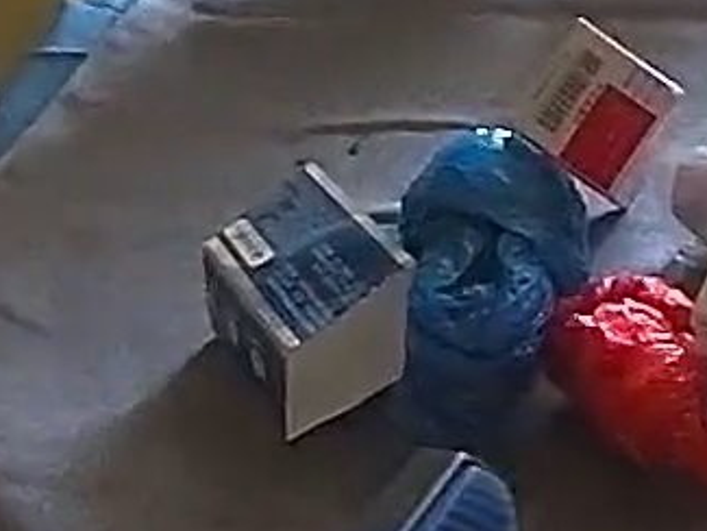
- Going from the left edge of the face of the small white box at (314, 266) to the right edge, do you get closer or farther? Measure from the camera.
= Closer.
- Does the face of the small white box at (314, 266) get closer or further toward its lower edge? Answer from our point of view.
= Closer.
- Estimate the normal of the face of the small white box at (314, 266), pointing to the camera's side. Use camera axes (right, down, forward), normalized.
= [-0.36, -0.73, -0.58]
